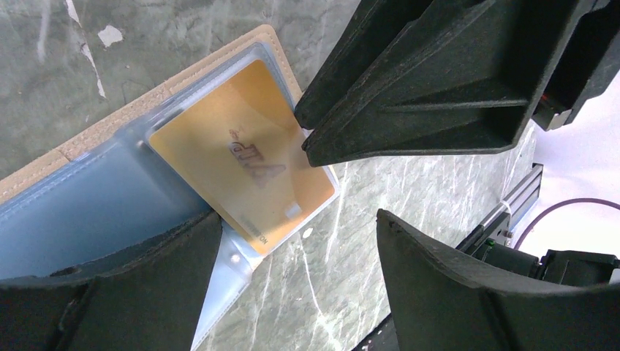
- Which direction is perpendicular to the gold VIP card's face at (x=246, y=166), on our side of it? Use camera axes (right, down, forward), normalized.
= x=0.53, y=0.34, z=-0.78
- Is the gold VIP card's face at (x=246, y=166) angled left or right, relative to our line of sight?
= Right.
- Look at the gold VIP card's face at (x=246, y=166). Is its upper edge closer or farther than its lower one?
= Closer.
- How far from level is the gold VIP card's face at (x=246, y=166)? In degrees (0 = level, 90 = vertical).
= 11°.
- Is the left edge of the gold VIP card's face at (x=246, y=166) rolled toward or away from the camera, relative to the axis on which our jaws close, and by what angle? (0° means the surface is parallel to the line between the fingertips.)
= Toward by 32°.
